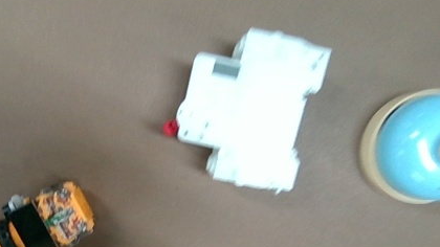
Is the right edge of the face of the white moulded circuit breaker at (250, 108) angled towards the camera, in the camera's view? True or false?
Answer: false
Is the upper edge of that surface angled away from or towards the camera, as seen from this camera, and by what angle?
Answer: away by 3 degrees
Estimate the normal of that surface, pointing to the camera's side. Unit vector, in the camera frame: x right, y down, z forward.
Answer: x=0.12, y=-0.02, z=-0.99
